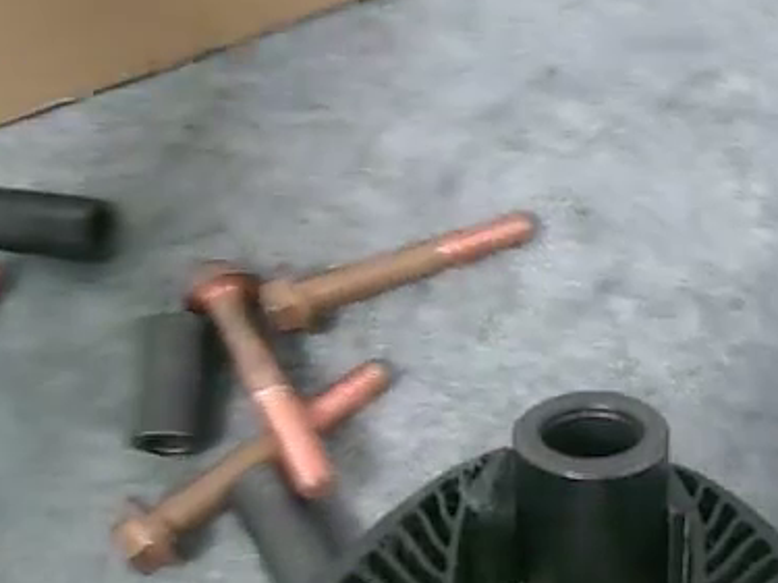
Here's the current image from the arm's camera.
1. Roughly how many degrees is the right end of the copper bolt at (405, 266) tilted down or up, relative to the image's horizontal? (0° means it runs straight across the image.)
up by 19°
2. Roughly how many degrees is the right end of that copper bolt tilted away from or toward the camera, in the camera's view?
away by 4°
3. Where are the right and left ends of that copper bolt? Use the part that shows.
(536, 221) and (264, 313)
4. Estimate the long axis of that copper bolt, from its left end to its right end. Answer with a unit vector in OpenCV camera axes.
[0.94, -0.34, 0.05]
